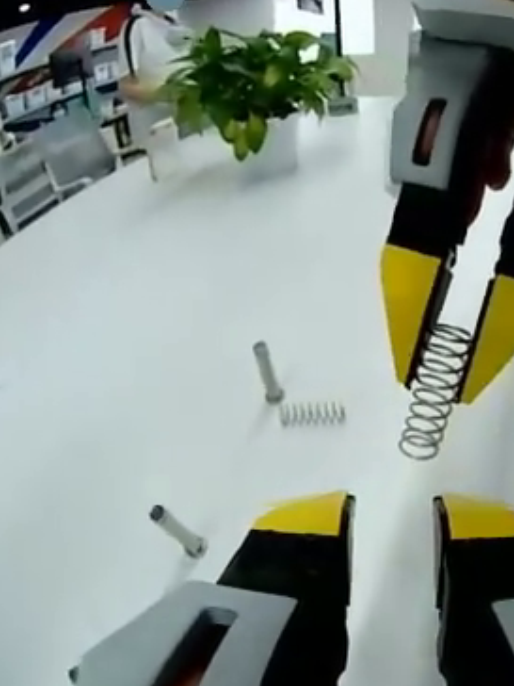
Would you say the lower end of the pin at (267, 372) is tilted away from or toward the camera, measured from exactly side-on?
Away from the camera.
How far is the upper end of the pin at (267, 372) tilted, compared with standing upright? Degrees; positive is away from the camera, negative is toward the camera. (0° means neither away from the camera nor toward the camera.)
1
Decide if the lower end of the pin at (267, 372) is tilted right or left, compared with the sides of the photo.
Right.
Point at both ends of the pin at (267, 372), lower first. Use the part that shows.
(276, 403) and (258, 341)
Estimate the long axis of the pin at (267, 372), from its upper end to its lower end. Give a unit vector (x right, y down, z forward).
(0.21, 0.75, 0.63)
